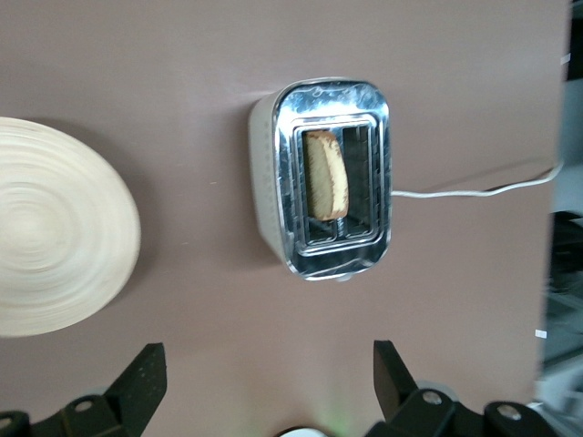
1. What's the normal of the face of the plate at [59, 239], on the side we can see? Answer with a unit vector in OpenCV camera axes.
x=0.14, y=0.24, z=-0.96
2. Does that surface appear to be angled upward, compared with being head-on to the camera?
no
